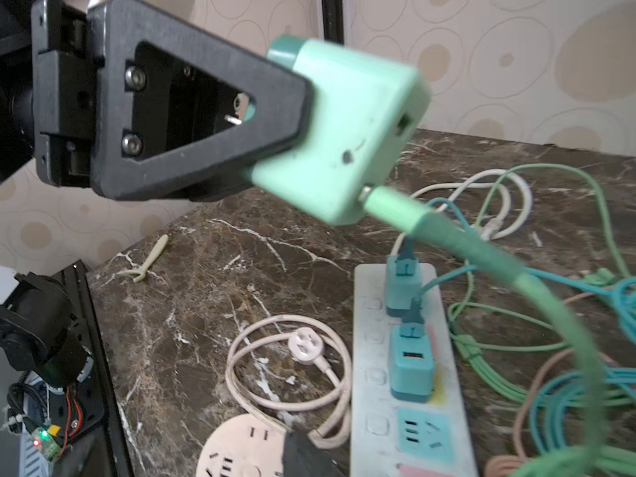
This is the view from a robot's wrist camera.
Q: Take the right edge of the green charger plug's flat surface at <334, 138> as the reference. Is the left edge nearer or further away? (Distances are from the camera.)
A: Further away.
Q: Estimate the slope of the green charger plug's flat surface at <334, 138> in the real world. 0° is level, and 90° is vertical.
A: 55 degrees.
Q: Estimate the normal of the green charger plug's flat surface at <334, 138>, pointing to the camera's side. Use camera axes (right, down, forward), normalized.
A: x=-0.32, y=0.04, z=-0.95
